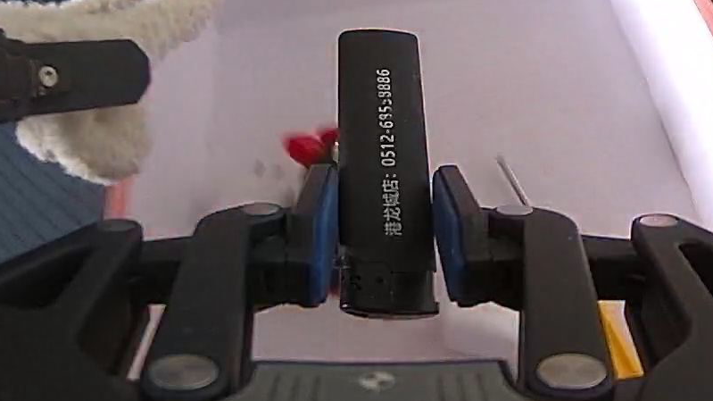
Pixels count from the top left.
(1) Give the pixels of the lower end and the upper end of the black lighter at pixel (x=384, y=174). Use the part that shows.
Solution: (x=394, y=319) and (x=374, y=28)
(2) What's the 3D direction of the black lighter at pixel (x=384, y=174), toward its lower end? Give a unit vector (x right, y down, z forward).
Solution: x=0.04, y=0.92, z=-0.39
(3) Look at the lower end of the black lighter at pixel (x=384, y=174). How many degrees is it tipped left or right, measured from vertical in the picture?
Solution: Right by 4°.
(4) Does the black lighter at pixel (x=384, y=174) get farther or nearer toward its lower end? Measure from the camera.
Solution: Nearer.
